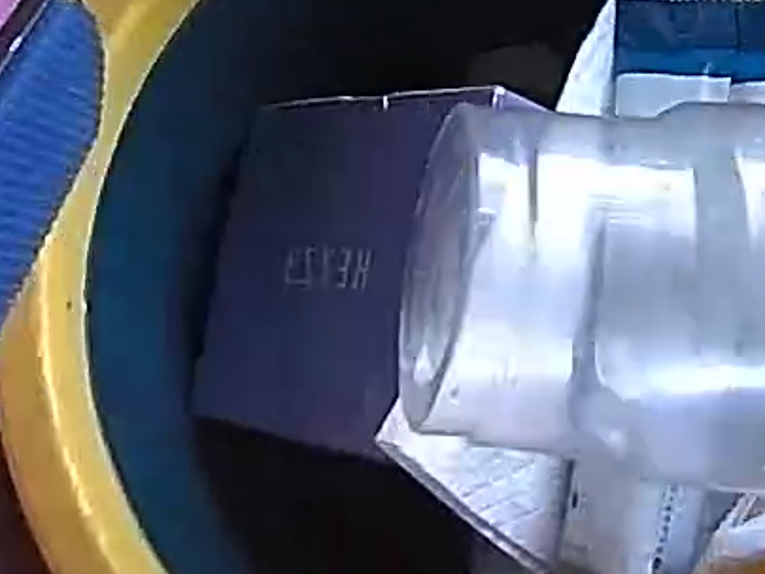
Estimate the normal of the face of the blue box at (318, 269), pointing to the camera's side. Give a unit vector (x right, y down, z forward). [-0.73, -0.14, -0.67]
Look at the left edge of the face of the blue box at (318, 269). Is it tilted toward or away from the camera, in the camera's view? away from the camera
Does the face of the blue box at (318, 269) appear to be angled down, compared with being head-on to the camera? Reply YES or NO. NO
